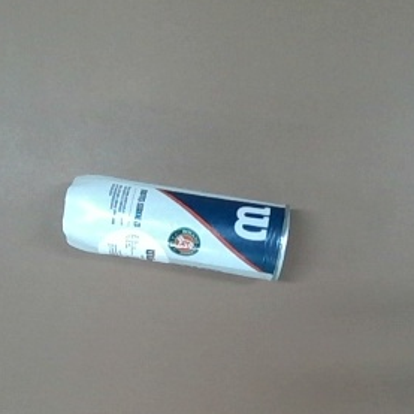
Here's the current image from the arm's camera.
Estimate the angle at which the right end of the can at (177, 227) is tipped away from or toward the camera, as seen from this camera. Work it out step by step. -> Ends: right (285, 249); left (64, 204)
Axis, left to right (right, down, forward): x=0.98, y=0.20, z=-0.07
Result: 7° toward the camera.
